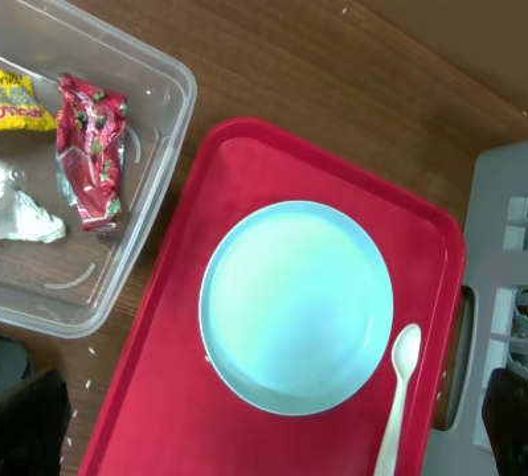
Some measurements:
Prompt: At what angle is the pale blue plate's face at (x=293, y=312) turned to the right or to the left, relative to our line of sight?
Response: 23° to the right

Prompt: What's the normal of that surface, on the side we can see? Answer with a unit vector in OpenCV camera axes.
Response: x=0.32, y=-0.10, z=-0.94

